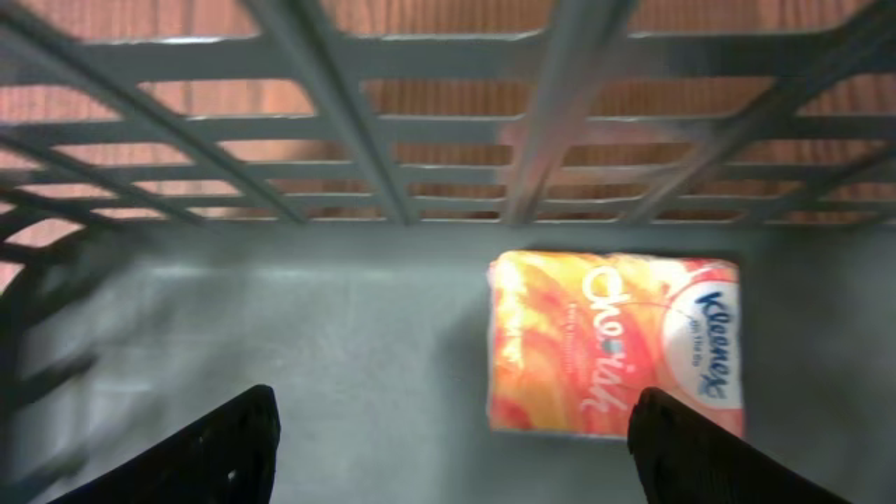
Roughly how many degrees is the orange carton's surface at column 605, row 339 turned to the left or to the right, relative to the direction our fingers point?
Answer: Left by 3°
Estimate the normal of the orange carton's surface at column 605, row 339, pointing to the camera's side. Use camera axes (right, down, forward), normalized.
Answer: (-0.05, -0.22, -0.97)
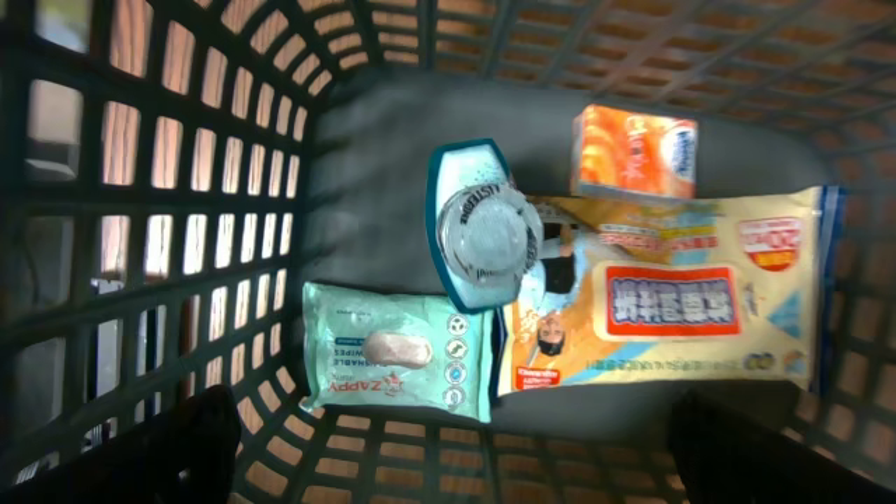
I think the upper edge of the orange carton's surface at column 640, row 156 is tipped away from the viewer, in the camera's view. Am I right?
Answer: Yes
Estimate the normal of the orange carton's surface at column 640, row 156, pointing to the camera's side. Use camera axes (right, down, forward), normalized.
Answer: (0.06, -0.10, -0.99)
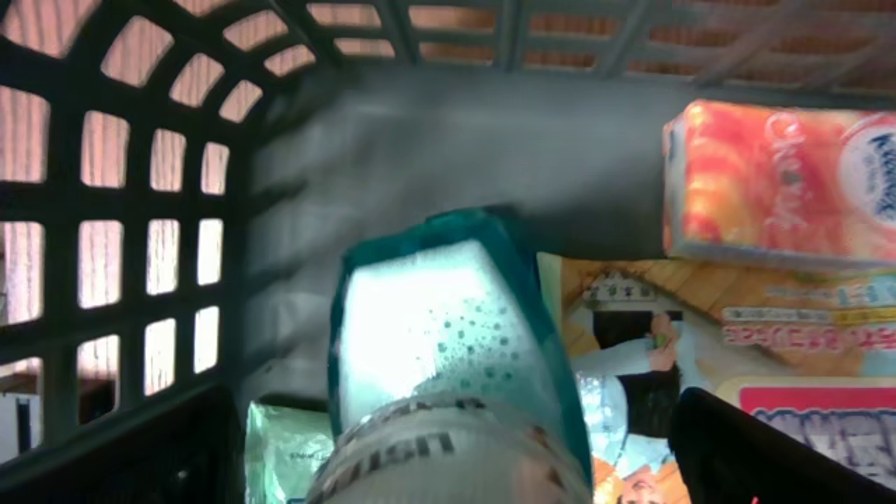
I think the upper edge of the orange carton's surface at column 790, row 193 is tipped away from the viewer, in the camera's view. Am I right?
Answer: Yes
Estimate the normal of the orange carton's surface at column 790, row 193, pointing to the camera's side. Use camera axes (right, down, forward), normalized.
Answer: (-0.06, -0.10, -0.99)
